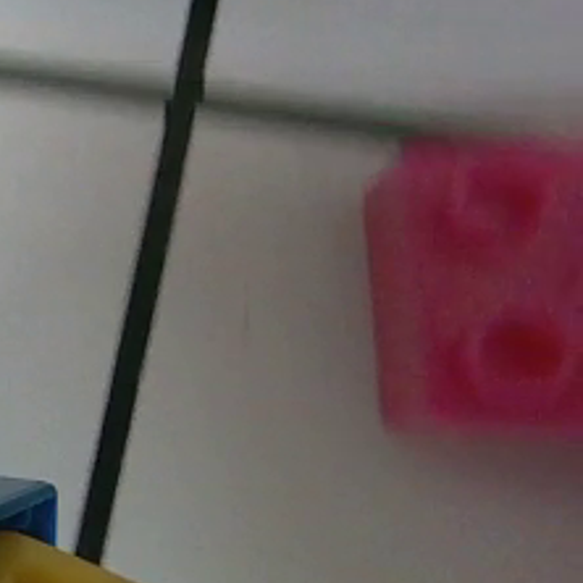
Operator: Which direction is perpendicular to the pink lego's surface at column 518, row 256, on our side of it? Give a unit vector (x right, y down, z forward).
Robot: [0.09, -0.14, -0.99]
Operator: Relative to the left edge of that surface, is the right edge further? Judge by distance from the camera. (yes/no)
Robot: yes
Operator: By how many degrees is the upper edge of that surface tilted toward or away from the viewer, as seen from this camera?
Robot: 10° away
